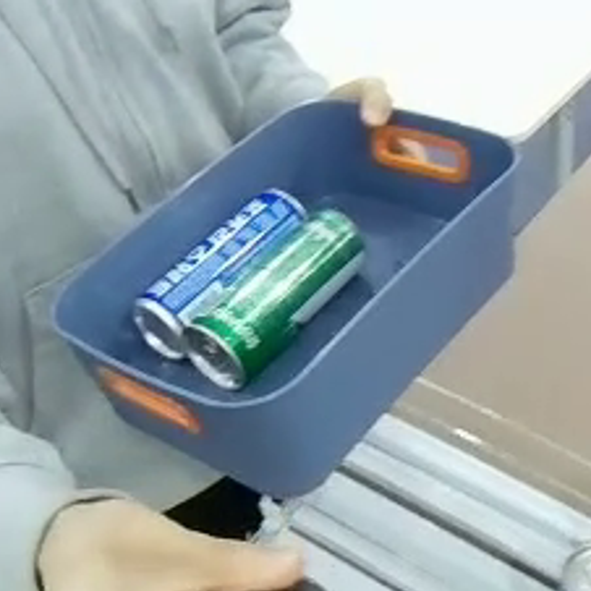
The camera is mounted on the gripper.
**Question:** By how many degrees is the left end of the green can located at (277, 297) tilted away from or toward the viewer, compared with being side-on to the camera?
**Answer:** 32° toward the viewer

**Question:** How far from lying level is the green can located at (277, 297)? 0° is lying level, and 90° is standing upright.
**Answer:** 5°

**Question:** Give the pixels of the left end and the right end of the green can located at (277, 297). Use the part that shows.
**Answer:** (199, 370) and (357, 226)

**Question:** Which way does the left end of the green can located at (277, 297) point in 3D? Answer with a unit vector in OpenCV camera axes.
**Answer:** (-0.62, 0.58, -0.54)

